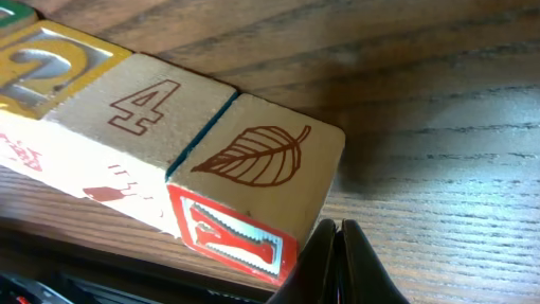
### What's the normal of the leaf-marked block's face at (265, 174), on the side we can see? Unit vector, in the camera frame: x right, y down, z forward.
[0.04, -0.58, -0.81]

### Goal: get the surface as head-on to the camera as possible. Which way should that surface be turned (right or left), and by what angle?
turn it left by 2°

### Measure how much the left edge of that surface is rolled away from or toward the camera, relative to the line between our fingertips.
toward by 10°

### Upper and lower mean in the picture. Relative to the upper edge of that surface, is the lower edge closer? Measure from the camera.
yes

